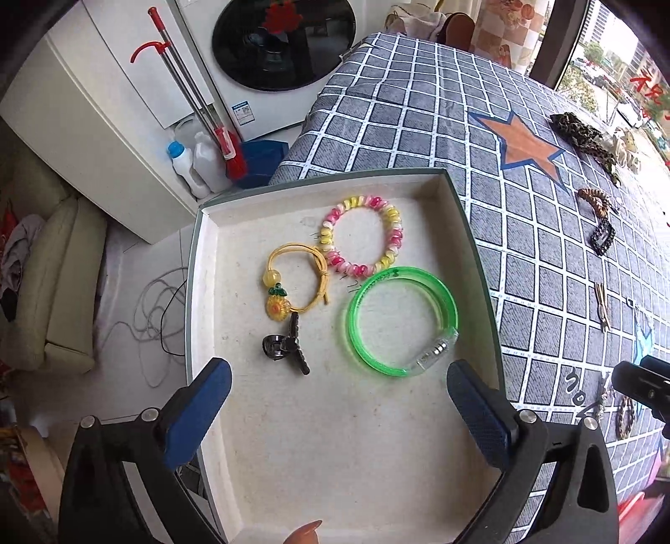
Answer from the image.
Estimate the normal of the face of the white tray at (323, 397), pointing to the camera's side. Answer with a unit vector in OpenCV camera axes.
x=-0.10, y=-0.33, z=-0.94
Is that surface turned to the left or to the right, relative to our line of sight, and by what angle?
Left by 9 degrees.
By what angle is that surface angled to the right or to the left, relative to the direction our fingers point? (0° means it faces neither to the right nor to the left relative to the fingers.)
Left by 7 degrees.
